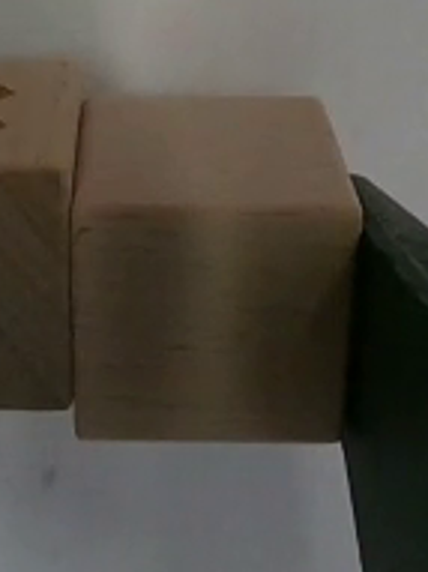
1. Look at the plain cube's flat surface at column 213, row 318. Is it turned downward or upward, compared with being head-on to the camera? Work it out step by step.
Normal (right, down, forward): x=0.06, y=0.51, z=-0.86
Result: down
